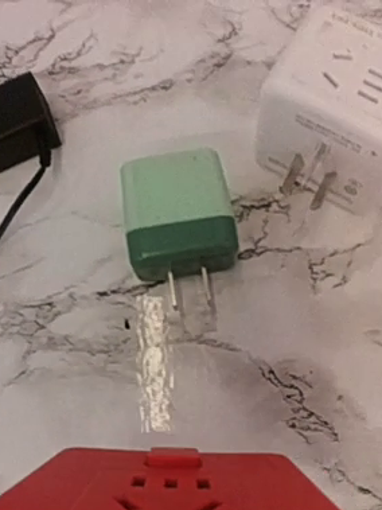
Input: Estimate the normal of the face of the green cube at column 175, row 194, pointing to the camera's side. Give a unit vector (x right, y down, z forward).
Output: x=-0.05, y=-0.38, z=-0.92
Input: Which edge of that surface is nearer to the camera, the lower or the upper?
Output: Lower.
